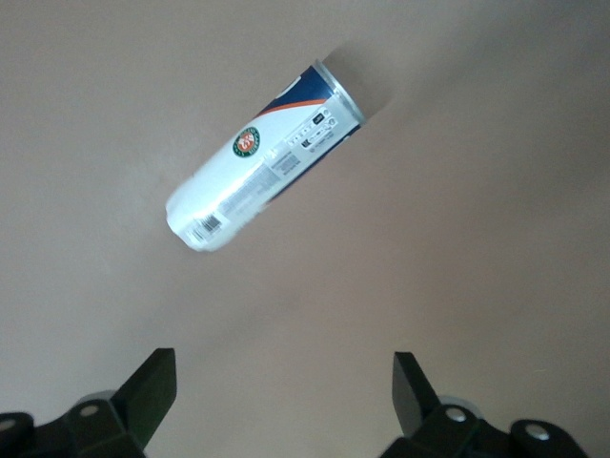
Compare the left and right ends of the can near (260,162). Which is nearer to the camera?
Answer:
right
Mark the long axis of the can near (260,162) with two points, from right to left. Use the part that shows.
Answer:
(343,87) and (179,237)
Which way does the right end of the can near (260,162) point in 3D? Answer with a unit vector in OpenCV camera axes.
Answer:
(0.75, -0.61, -0.26)
